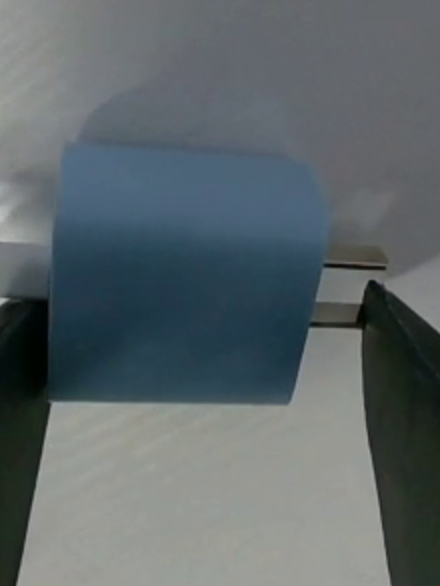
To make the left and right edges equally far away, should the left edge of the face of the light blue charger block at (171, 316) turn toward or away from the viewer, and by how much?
turn it 4 degrees away from the viewer

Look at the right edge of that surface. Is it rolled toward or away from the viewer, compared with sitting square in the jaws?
away

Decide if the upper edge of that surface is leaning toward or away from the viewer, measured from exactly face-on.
toward

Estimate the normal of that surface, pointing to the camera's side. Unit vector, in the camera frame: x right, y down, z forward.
(0.11, 0.53, -0.84)

